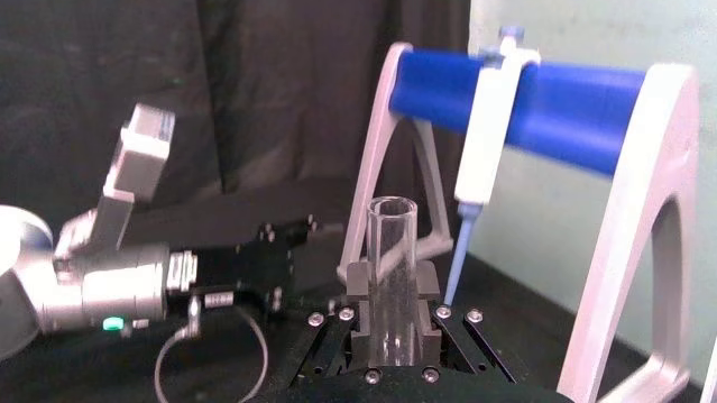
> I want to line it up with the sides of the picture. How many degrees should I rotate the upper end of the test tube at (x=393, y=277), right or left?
turn it left by 1 degree
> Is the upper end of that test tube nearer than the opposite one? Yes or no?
yes
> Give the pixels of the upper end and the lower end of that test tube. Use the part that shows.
(x=394, y=196) and (x=392, y=367)
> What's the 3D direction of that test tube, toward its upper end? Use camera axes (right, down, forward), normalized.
x=0.01, y=-0.98, z=-0.18
